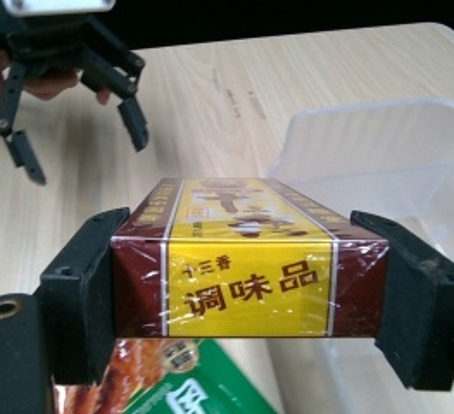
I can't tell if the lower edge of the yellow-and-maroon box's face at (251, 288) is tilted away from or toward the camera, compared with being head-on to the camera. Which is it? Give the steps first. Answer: Normal (right, down, forward): x=0.07, y=0.20, z=-0.98
Result: away from the camera
